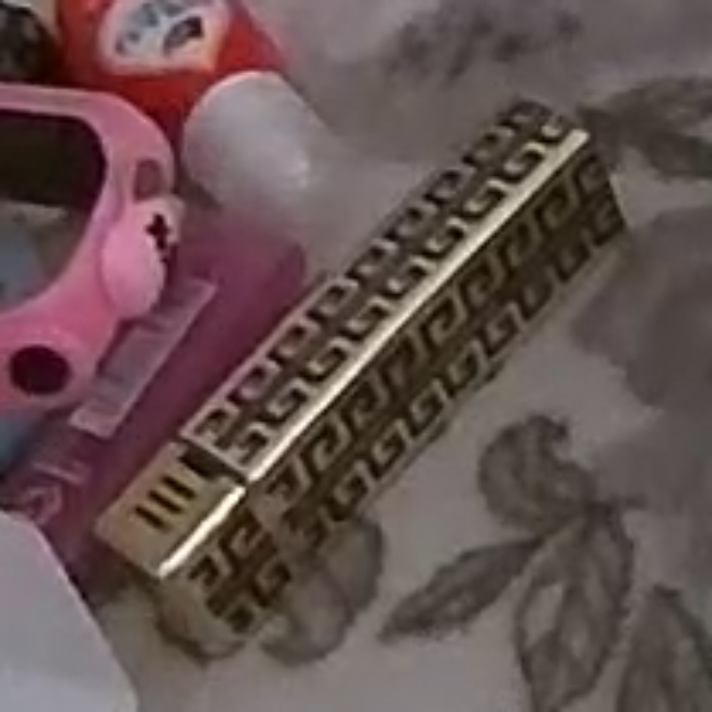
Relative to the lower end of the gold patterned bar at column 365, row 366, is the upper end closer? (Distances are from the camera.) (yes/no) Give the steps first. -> Ends: upper column 598, row 132; lower column 143, row 611
Axis, lower to upper (right, down, forward): (0.68, -0.69, 0.27)
Result: No.
